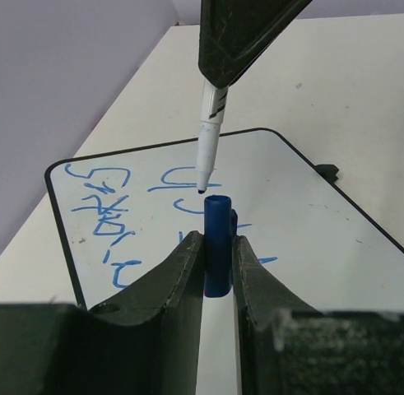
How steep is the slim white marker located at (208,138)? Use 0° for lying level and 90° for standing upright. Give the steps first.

Ends: upper (217,81); lower (200,193)
Axis, lower to upper (right, down, forward): [0.14, -0.92, -0.37]
Up: [-0.39, -0.54, -0.75]
Result: 46 deg

